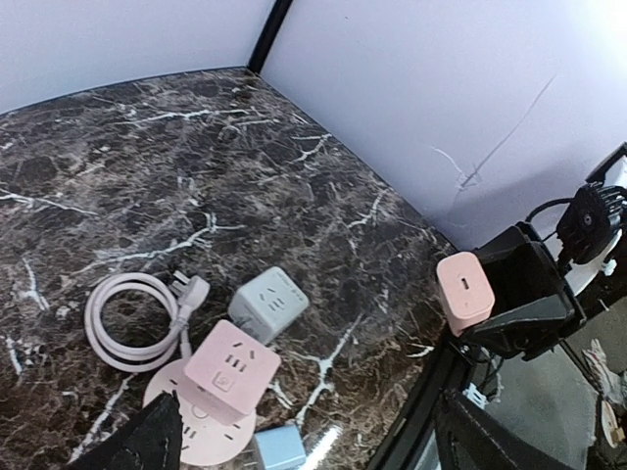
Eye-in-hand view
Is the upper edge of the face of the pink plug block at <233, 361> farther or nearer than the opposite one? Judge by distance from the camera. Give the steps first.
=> Normal (right, down, forward): [0.43, -0.63, -0.65]
Result: farther
